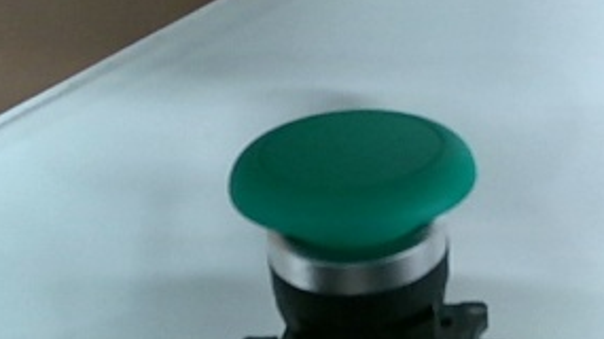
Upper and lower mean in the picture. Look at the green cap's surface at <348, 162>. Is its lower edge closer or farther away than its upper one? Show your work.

Normal (right, down, forward): (-0.14, -0.89, -0.44)
Result: Closer.

